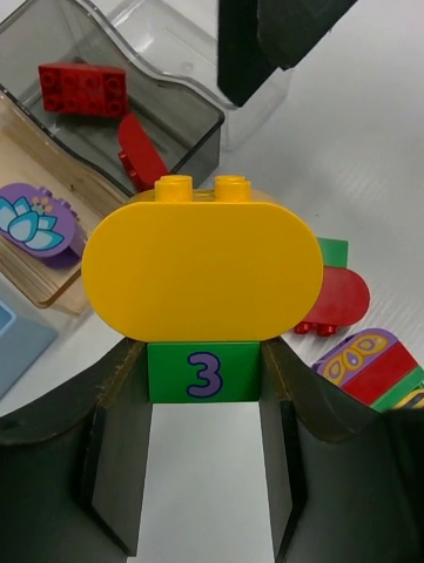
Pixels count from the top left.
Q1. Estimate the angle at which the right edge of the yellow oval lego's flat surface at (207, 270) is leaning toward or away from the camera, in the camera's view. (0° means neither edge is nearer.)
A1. toward the camera by 1°

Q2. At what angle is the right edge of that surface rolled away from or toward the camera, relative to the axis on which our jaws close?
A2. away from the camera by 1°

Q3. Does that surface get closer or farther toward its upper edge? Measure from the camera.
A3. closer

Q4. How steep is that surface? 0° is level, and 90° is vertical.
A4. 30°

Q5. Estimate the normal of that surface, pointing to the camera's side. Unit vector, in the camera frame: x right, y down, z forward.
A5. (0.00, 0.29, -0.96)

